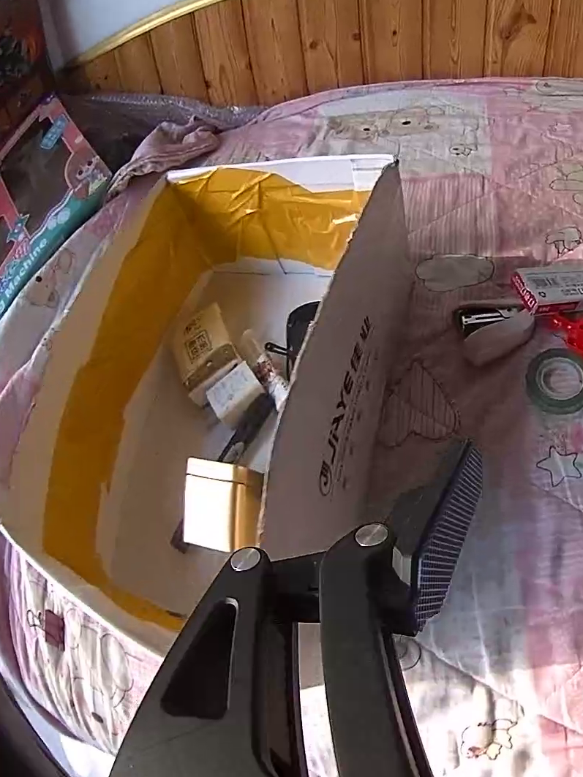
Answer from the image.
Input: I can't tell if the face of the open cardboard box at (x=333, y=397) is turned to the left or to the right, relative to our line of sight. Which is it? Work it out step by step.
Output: Normal (right, down, forward): x=0.87, y=0.08, z=-0.49
Result: Right.
